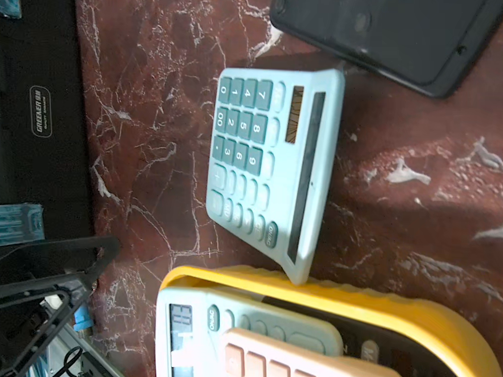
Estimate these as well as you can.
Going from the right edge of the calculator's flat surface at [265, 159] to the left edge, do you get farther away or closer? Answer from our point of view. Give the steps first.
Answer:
Normal (right, down, forward): (-0.80, 0.00, -0.60)
Result: farther away
